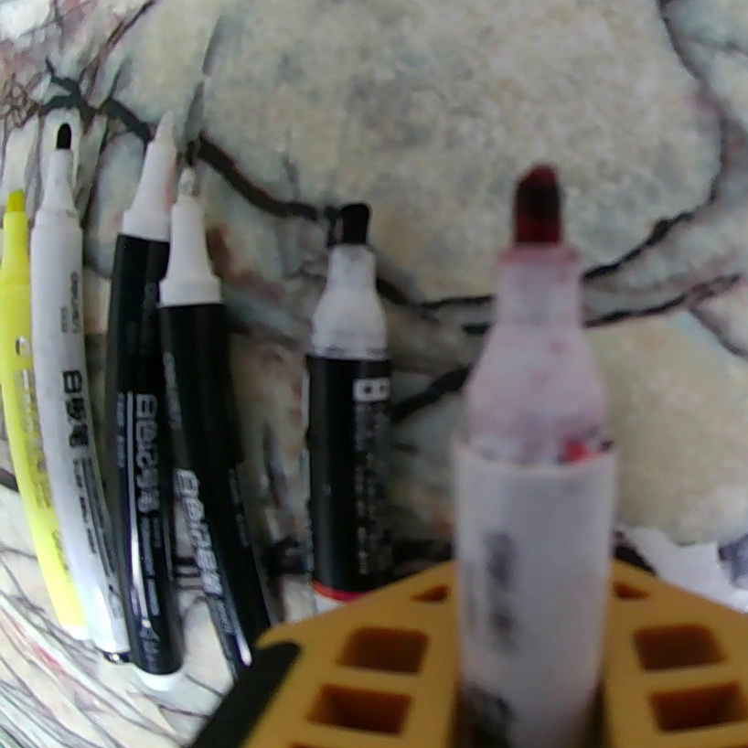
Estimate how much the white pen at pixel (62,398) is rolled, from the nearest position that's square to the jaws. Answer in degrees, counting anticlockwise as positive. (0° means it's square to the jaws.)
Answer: 5
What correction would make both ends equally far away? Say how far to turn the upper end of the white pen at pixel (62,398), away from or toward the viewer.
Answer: turn it 5 degrees away from the viewer
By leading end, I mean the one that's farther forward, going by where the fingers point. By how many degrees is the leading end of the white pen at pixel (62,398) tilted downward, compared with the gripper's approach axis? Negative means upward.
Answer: -59
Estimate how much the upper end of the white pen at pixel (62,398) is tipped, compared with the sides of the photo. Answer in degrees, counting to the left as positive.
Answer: 6
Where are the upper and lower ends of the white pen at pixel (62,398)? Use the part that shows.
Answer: (65,124) and (125,661)
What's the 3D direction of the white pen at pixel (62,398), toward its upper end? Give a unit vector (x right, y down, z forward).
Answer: [-0.08, -0.99, -0.07]
